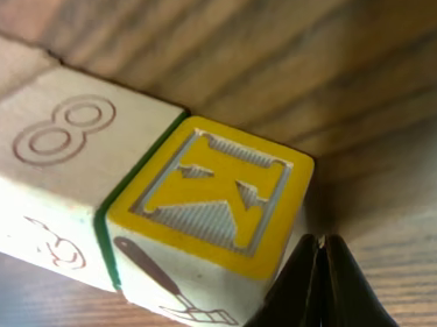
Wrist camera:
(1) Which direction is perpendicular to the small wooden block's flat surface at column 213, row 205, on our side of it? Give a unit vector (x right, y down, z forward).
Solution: [0.02, -0.57, -0.82]
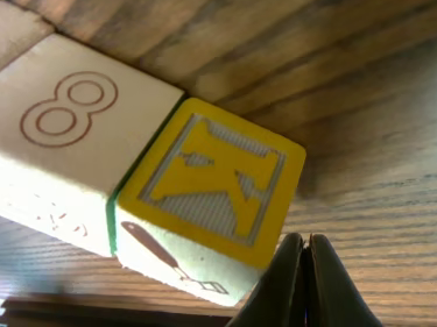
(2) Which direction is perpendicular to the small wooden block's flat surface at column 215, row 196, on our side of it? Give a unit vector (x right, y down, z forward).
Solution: [0.08, -0.43, -0.90]
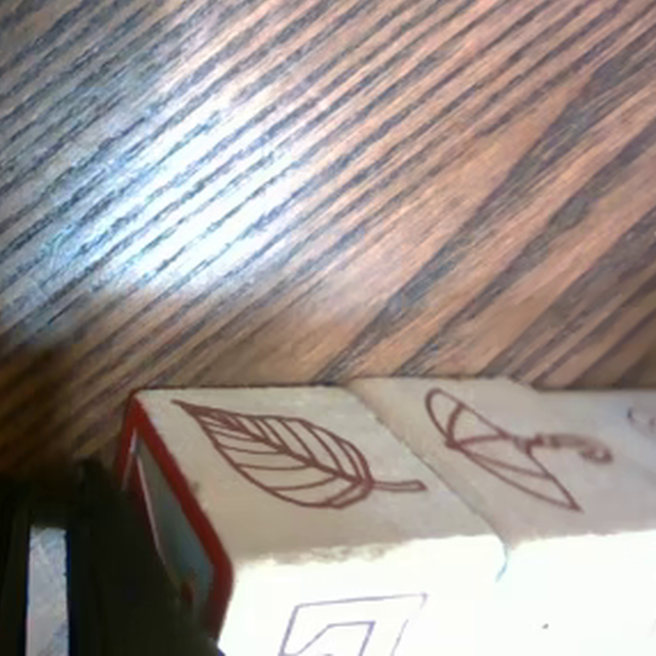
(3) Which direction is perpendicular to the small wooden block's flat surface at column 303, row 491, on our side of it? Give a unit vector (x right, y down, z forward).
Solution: [0.25, -0.89, -0.37]
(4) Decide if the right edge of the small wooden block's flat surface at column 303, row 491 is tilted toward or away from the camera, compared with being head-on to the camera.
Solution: Away.
